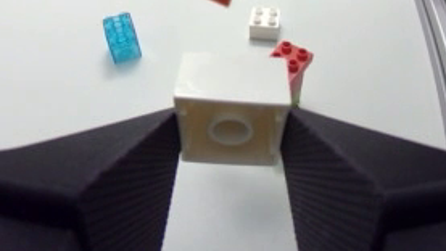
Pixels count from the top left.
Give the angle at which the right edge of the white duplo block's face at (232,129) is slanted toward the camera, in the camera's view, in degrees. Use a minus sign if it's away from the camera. 7
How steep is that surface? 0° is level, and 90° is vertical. 79°
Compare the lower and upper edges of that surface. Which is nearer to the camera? upper
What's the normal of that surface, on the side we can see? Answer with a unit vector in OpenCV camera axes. (-0.11, 0.70, -0.70)
